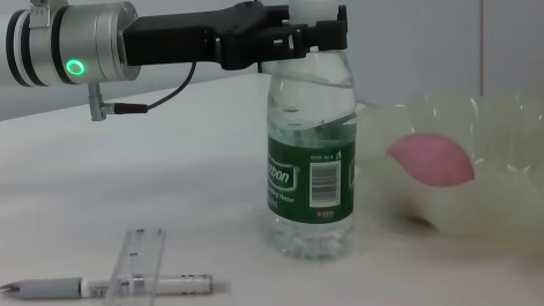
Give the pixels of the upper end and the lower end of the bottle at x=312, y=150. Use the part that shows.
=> x=312, y=47 and x=312, y=259
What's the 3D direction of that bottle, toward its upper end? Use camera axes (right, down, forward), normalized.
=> [0.00, -0.96, -0.30]
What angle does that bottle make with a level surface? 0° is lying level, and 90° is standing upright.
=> 87°.
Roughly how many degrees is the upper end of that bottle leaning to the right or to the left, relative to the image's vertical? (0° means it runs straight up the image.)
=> 0°.
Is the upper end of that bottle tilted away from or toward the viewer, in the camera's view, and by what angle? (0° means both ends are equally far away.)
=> 17° toward.
